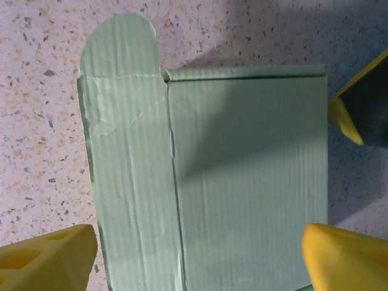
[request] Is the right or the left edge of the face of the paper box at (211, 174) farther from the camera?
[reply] the right edge
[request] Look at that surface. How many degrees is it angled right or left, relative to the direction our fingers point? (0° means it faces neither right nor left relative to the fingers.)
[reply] right by 20 degrees
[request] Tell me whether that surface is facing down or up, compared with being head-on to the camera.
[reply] down
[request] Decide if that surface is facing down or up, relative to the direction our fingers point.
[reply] up
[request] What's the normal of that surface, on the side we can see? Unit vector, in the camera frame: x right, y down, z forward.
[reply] [0.31, 0.10, -0.94]
